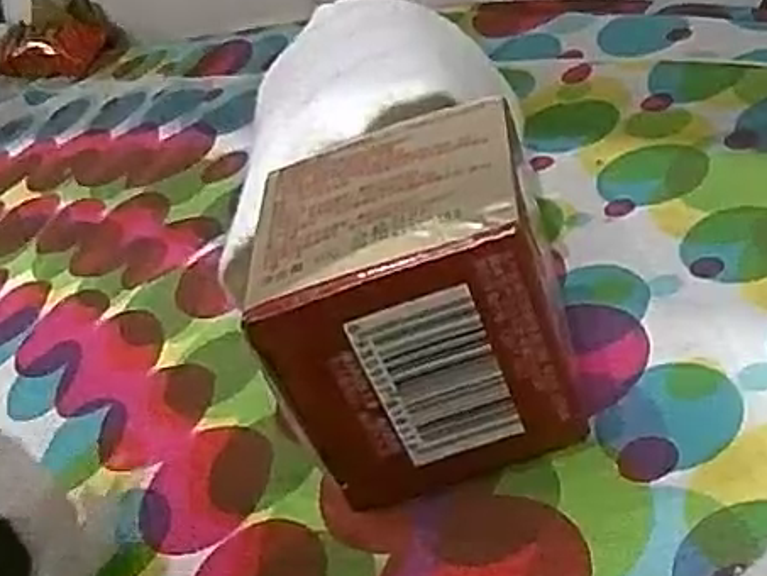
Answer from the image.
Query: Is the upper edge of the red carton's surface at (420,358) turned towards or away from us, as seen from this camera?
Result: towards
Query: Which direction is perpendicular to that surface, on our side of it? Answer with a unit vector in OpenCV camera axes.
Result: (0.00, 0.56, -0.83)
